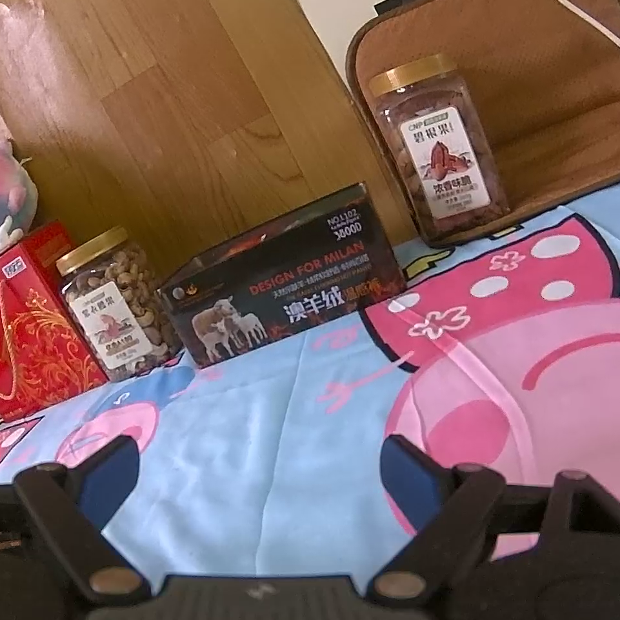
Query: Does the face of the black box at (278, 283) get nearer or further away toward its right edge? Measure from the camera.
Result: nearer
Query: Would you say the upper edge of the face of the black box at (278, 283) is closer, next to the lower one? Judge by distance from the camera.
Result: yep
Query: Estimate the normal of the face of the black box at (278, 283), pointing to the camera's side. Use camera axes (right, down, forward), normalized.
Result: x=-0.08, y=0.36, z=-0.93
